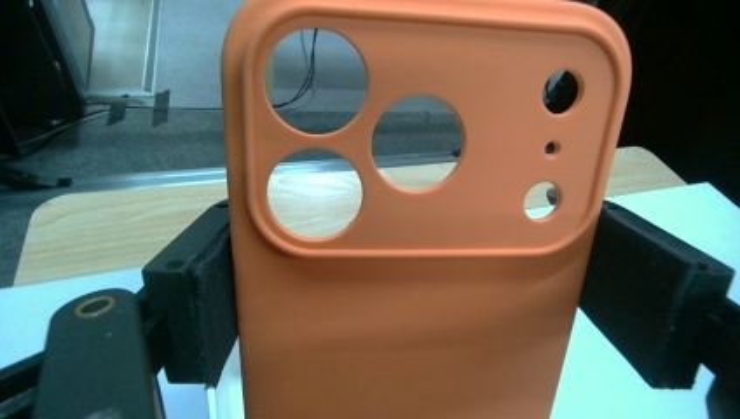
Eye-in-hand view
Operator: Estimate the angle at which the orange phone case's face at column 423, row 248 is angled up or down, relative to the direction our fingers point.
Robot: 0°.
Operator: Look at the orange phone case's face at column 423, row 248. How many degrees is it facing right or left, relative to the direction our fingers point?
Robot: 6° right.
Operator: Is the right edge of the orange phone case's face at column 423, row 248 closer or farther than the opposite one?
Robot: Farther.
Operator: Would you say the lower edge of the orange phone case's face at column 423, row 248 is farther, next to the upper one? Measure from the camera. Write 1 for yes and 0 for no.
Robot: 1
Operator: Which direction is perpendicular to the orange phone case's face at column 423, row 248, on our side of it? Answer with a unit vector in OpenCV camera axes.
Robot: [0.10, 0.31, -0.95]
